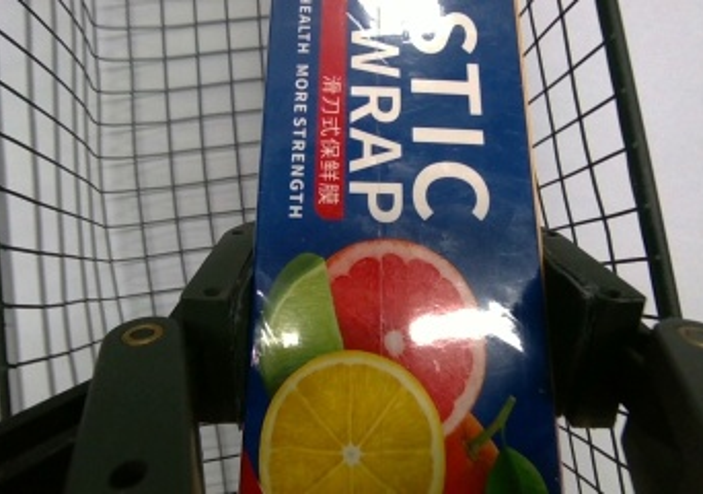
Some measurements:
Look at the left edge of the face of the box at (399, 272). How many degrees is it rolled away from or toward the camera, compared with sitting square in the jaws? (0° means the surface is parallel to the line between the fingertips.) Toward by 1 degree.
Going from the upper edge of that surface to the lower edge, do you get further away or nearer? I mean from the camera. Nearer.
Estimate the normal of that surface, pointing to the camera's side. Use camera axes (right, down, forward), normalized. x=0.03, y=-0.23, z=-0.97
